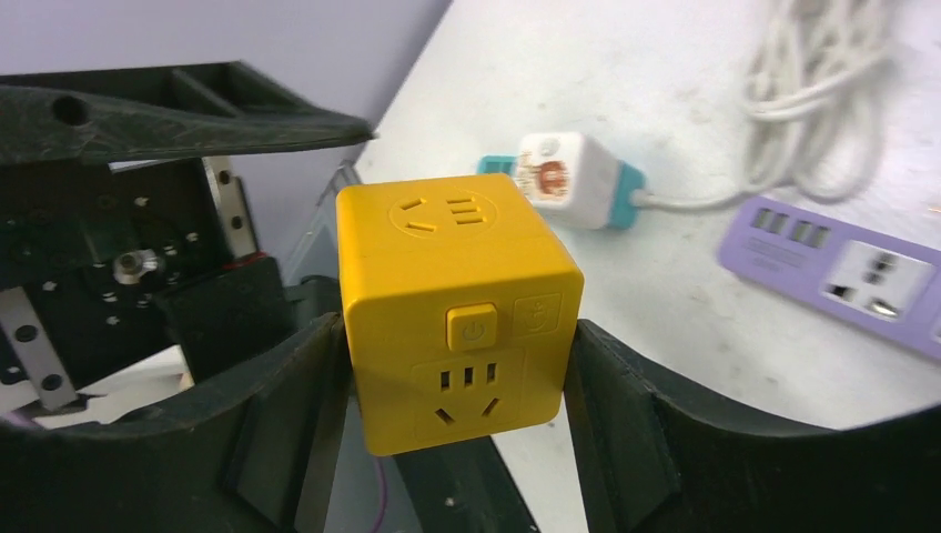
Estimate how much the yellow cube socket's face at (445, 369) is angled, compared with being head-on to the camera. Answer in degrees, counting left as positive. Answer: -13
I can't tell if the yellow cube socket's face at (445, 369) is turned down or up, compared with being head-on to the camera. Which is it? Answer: down
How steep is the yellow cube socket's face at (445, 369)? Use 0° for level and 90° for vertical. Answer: 68 degrees
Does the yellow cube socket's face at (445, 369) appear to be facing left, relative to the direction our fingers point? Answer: no
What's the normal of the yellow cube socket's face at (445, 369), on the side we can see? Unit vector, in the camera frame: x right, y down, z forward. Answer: [0.21, 0.50, -0.84]
